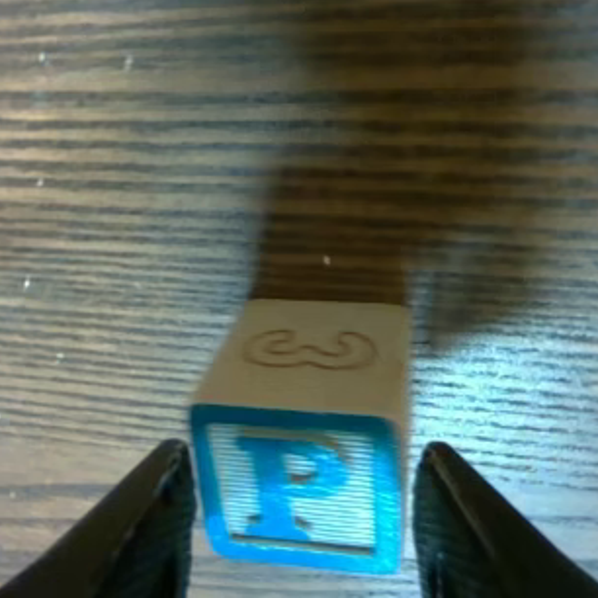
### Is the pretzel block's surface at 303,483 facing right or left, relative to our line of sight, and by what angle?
left by 13°

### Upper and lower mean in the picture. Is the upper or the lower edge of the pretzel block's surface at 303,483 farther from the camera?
lower

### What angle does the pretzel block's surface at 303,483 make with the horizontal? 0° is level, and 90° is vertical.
4°

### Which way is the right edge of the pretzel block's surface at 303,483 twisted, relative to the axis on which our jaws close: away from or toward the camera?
toward

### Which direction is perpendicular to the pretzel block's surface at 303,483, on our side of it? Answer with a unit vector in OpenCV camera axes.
[-0.18, 0.41, -0.89]

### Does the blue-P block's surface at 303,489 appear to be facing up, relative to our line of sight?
no

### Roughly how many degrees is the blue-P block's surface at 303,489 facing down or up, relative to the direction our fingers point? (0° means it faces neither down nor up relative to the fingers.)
up by 4°

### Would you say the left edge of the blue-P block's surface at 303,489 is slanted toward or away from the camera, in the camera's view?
away

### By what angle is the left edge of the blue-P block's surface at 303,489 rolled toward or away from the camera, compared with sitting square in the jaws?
away by 10°

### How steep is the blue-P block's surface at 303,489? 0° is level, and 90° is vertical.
4°

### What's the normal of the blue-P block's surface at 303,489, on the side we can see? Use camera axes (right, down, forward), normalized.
[-0.18, 0.42, -0.89]

